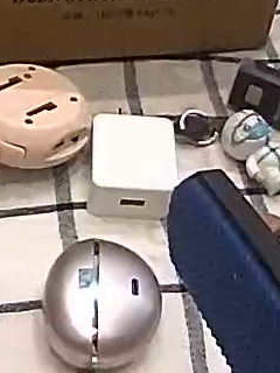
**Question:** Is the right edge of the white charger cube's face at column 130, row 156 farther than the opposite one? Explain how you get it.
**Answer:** Normal (right, down, forward): (0.19, -0.65, -0.73)
Result: yes

